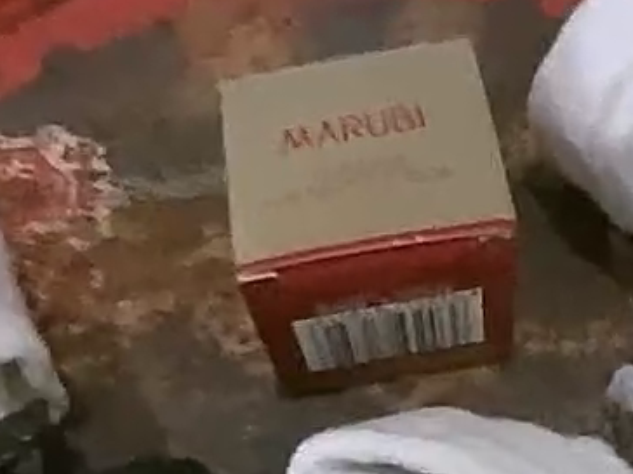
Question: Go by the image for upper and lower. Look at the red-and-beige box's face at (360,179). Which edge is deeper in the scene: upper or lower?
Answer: upper

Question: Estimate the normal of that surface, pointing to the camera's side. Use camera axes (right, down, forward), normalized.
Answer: x=-0.15, y=-0.52, z=-0.84

